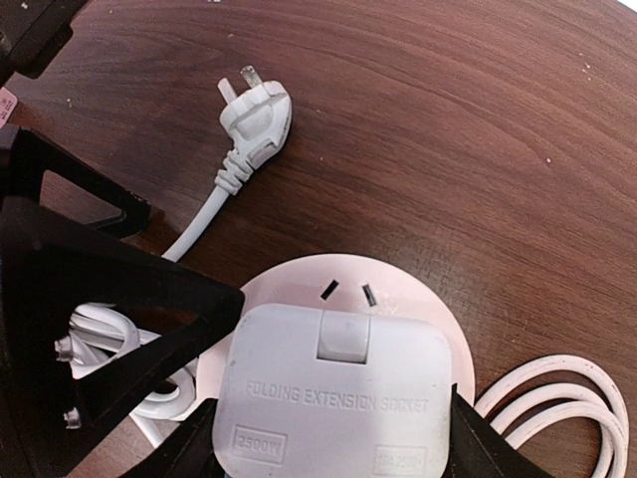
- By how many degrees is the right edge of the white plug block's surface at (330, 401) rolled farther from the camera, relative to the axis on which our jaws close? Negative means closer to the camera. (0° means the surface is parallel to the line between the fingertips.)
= 1
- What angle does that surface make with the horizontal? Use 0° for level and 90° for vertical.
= 21°
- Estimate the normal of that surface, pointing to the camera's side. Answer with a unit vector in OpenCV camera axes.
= [-0.02, -0.57, -0.82]
